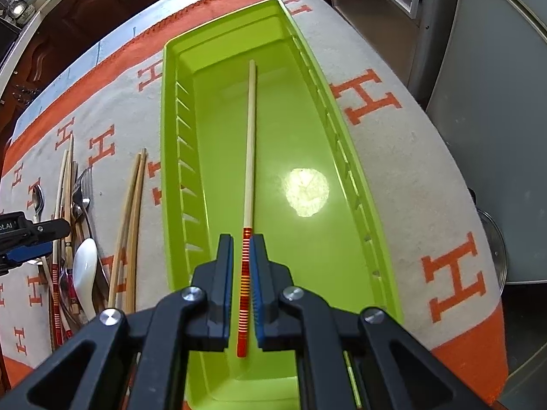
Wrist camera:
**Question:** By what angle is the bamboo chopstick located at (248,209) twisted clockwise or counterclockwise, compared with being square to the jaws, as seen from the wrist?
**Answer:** clockwise by 3°

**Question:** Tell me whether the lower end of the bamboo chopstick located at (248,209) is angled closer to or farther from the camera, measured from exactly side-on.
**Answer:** closer to the camera

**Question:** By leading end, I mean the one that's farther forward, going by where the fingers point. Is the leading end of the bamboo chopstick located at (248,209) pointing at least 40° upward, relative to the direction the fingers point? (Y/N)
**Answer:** Y

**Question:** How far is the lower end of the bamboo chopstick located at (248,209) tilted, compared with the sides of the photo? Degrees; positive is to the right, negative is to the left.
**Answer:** -2

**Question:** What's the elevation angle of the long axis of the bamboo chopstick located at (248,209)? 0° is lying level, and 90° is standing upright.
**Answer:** 0°

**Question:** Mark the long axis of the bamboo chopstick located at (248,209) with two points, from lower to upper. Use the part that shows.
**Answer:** (241,357) and (253,59)

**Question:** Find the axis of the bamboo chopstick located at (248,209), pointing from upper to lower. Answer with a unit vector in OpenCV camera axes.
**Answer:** x=-0.01, y=0.97, z=-0.26

